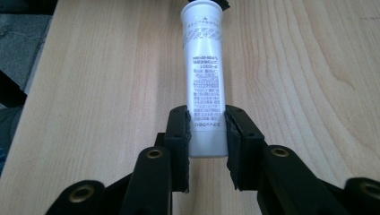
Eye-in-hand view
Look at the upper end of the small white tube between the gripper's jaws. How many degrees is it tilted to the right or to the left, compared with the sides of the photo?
3° left
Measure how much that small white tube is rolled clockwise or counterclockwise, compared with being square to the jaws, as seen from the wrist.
3° CCW
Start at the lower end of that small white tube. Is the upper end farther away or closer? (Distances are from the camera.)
farther away
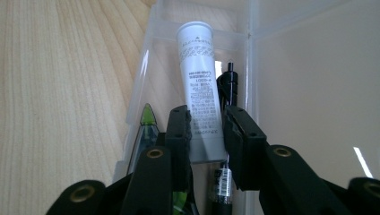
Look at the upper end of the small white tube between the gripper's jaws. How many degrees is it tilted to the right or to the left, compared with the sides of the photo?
8° left
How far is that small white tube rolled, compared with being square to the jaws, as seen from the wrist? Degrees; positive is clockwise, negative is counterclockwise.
-8
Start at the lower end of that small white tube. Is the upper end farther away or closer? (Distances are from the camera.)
farther away
